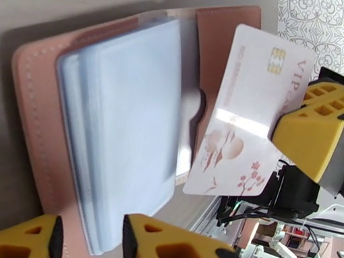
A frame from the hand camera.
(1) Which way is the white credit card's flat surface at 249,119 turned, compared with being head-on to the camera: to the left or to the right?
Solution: Right
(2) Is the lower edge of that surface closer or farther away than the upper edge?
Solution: Farther away
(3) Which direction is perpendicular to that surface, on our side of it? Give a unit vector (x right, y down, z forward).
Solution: x=0.20, y=0.45, z=-0.87
